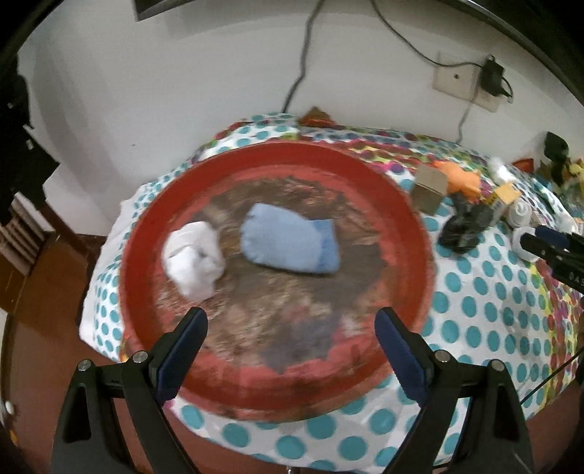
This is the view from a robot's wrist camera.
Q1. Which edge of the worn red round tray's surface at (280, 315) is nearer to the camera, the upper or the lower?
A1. the lower edge

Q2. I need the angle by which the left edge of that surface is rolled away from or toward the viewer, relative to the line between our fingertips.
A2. away from the viewer by 4°

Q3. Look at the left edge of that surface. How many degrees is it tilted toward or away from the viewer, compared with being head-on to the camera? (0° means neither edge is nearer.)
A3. away from the viewer by 6°

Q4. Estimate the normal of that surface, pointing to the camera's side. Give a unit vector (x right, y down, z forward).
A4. x=-0.06, y=-0.60, z=-0.80

